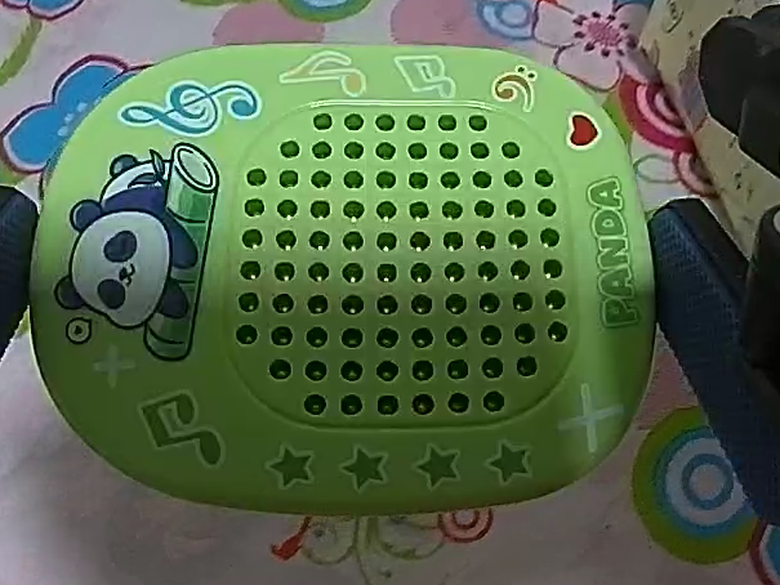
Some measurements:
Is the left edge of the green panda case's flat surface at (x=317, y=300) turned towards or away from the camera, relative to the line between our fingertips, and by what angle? Away from the camera by 1 degree
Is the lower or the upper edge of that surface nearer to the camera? The lower edge
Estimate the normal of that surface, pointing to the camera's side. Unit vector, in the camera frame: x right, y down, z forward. (0.06, -0.24, -0.97)
